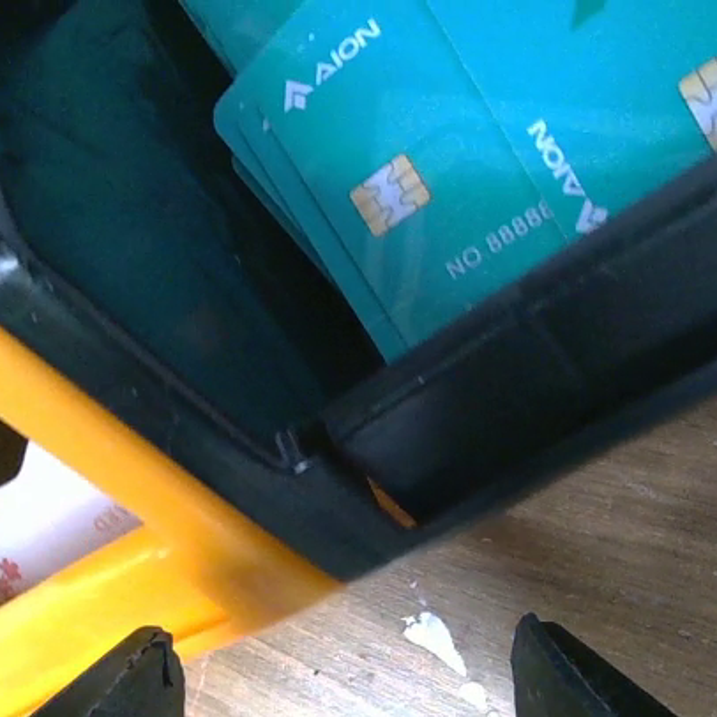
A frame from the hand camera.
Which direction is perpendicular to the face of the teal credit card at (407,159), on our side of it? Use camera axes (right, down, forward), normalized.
[-0.27, 0.23, -0.94]
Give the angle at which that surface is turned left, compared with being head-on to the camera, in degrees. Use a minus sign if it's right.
12
